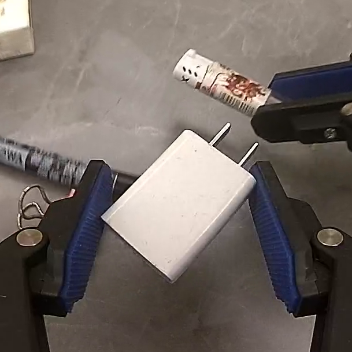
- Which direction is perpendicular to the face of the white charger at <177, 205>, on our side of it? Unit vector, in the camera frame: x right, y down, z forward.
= [0.01, -0.34, -0.94]
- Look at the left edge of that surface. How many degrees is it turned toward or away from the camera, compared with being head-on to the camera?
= Toward by 1 degree.
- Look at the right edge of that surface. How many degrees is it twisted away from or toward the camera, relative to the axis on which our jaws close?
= 0 degrees.
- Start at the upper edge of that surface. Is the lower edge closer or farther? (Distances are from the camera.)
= Closer.
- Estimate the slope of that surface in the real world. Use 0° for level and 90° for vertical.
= 8 degrees.
